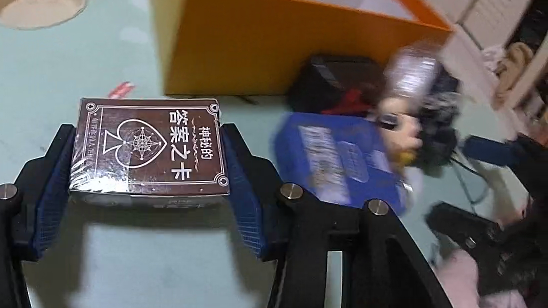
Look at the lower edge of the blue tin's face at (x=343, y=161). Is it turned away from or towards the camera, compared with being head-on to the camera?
Towards.
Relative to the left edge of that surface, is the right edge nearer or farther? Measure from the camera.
Farther.
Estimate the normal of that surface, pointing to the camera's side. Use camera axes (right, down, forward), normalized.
(0.41, -0.51, -0.75)
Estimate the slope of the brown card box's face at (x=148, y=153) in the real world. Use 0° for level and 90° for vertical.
8 degrees.
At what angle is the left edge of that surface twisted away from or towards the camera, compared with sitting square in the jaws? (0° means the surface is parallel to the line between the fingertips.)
1 degree away.
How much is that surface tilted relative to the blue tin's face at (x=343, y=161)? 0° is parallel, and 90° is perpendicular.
8 degrees.
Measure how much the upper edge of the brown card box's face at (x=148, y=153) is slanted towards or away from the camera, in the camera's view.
27 degrees away.
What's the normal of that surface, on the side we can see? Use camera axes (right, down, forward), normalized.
(0.32, -0.45, -0.83)
